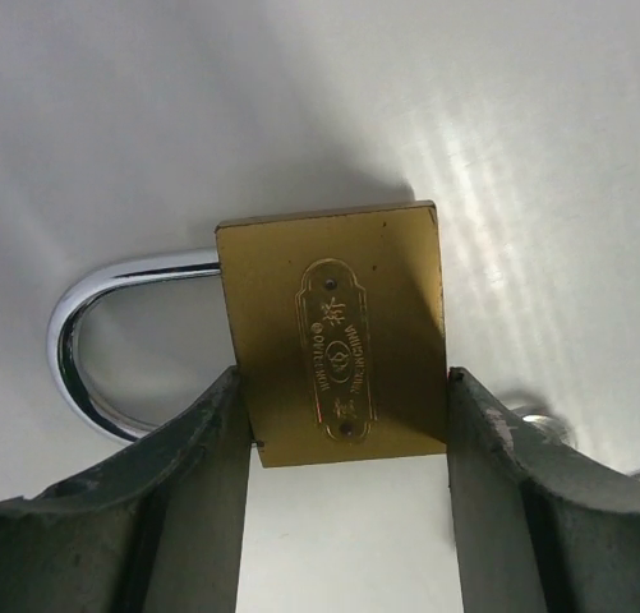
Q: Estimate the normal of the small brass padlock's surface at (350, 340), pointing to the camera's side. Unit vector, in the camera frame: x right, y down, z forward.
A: x=-0.03, y=0.27, z=-0.96
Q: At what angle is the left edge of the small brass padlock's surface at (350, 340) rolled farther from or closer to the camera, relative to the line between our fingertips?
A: Closer by 2°.
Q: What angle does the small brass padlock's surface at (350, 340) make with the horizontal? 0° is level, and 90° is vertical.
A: 6°.
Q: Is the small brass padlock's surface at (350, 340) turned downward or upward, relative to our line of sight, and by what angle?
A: Down by 19°.
